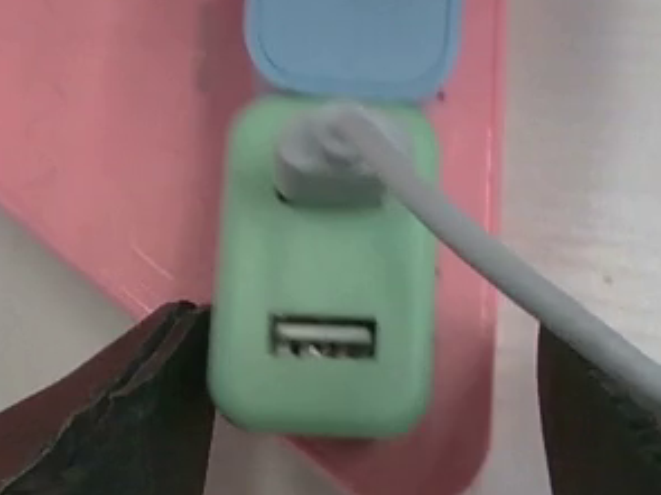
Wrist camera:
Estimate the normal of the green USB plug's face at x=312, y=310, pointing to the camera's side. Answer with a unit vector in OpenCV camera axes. x=-0.05, y=-0.04, z=-1.00
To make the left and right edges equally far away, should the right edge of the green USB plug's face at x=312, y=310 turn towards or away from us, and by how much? Turn it 4 degrees away from us
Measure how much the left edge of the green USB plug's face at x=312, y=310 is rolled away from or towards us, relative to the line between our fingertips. 1 degree away
